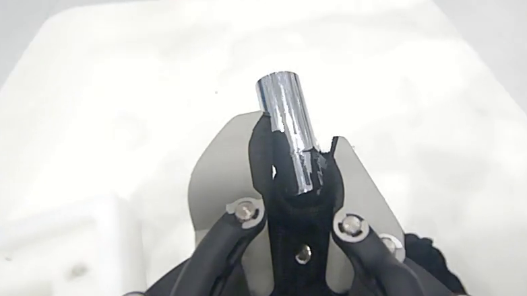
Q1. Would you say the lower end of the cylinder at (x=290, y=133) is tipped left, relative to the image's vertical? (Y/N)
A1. N

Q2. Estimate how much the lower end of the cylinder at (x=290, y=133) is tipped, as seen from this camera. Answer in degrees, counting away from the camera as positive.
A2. -36

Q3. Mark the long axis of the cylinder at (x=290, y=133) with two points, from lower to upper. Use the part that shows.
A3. (x=305, y=193) and (x=275, y=72)

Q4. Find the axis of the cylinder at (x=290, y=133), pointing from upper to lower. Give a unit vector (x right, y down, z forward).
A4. (0.15, 0.83, -0.54)

